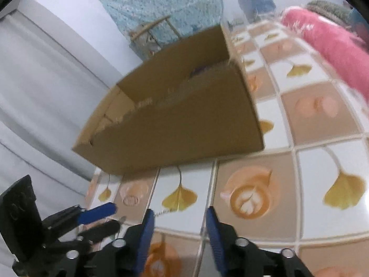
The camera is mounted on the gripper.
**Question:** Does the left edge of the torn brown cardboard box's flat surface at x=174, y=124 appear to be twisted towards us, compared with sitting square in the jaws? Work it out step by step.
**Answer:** Normal (right, down, forward): (-0.14, 0.78, -0.62)
Line between the fingertips: (1.00, 0.01, 0.04)
Result: No

